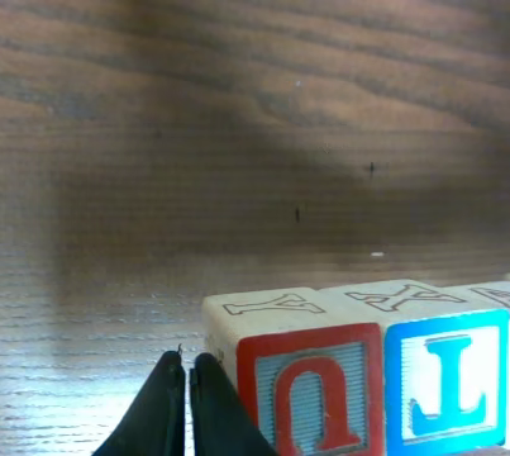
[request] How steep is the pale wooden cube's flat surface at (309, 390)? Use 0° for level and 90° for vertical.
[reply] 7°
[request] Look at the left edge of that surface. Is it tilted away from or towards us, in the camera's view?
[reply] Towards
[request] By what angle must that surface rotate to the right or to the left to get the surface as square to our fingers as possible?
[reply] Turn it left by 10°
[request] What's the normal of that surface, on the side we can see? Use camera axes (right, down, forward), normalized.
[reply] [0.31, 0.07, -0.95]
